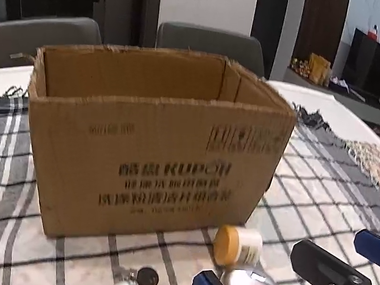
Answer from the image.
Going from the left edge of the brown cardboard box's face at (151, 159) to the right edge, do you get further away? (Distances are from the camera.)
yes
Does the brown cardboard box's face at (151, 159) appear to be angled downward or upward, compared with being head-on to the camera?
down
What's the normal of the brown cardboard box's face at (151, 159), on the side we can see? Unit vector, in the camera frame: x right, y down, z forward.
x=0.32, y=0.57, z=-0.76
